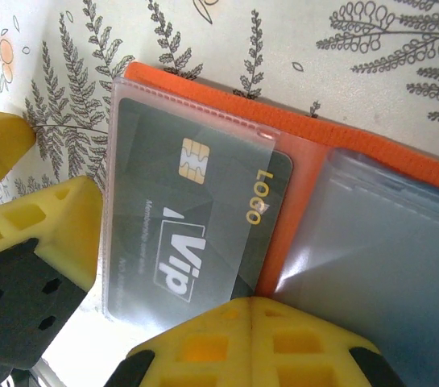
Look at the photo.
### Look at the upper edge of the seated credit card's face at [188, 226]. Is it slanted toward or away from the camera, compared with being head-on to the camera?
toward the camera

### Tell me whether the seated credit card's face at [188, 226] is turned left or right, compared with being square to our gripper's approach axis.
left

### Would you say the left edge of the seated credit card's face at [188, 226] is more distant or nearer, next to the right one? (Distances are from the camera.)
more distant

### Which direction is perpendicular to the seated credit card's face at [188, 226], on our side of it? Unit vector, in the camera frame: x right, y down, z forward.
x=-0.48, y=0.28, z=-0.83

